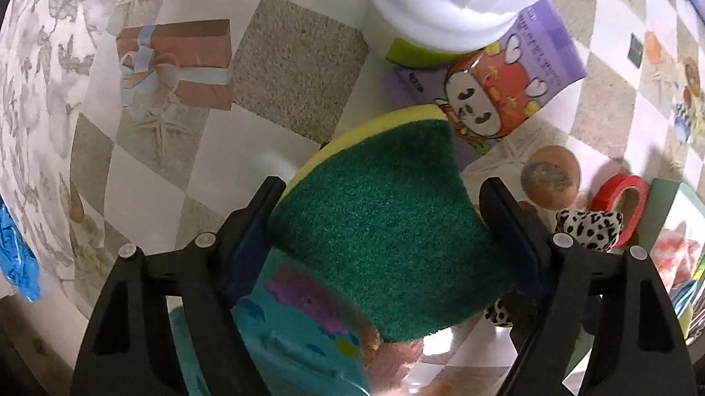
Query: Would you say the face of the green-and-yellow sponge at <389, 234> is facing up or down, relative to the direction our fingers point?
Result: up
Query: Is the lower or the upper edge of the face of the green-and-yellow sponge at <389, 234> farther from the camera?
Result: lower
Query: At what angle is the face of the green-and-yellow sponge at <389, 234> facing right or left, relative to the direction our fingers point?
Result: right by 3 degrees
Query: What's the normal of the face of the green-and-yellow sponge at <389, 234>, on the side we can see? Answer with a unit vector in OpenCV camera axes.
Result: x=-0.03, y=0.38, z=-0.92
